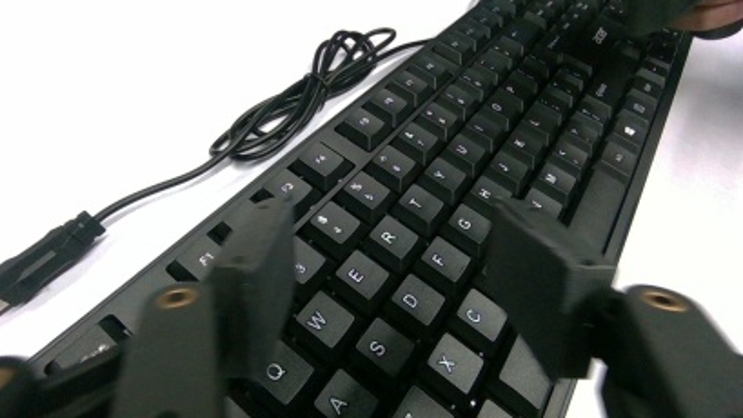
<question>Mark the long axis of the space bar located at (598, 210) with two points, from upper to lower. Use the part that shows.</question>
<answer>(612, 172) and (584, 246)</answer>
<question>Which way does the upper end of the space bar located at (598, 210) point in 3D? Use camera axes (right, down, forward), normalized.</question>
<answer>[0.55, -0.64, 0.54]</answer>
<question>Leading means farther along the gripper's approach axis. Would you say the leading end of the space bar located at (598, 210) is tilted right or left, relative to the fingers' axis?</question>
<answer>Right.</answer>
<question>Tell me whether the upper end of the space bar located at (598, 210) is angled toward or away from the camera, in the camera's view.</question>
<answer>Away.</answer>
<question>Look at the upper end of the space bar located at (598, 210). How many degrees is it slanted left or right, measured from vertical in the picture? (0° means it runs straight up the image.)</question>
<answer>21° right.</answer>
